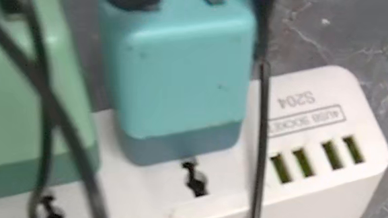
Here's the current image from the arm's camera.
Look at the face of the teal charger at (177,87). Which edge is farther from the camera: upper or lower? the lower edge
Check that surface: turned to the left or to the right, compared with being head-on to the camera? to the right
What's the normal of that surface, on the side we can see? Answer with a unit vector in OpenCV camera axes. [0.30, 0.67, -0.68]
